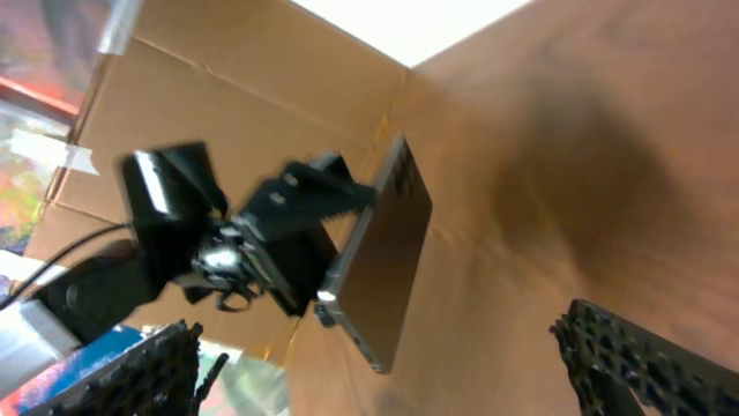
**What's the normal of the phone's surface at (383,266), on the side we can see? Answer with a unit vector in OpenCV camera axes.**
(0.88, -0.09, -0.47)

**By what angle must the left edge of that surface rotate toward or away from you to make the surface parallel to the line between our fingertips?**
Turn it away from me by 61°.

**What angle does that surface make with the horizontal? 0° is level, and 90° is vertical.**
54°.

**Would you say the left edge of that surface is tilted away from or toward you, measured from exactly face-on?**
Toward.

